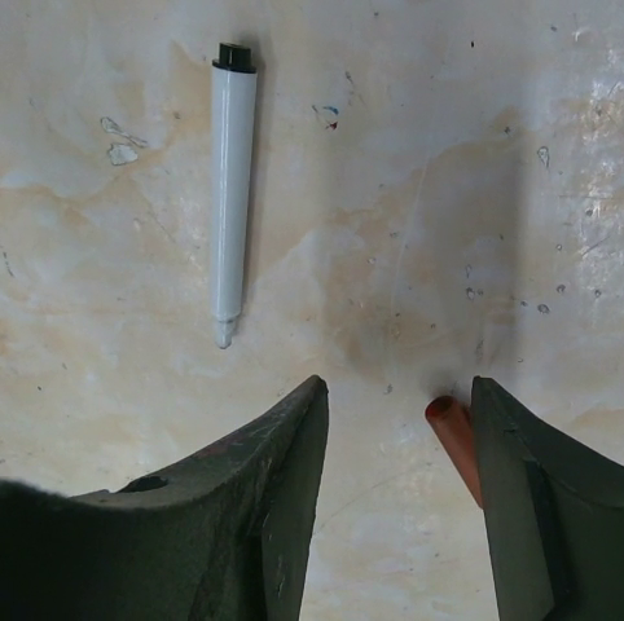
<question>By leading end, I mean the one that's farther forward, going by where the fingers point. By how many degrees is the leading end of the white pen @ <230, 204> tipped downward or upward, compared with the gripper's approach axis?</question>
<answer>up by 72°</answer>
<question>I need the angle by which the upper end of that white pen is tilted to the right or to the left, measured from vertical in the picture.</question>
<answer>right by 2°</answer>
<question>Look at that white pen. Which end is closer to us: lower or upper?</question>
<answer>upper</answer>
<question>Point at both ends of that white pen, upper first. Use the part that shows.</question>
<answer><236, 45> and <225, 348></answer>
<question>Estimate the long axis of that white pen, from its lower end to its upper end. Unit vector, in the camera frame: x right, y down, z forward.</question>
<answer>[0.11, -0.83, -0.55]</answer>
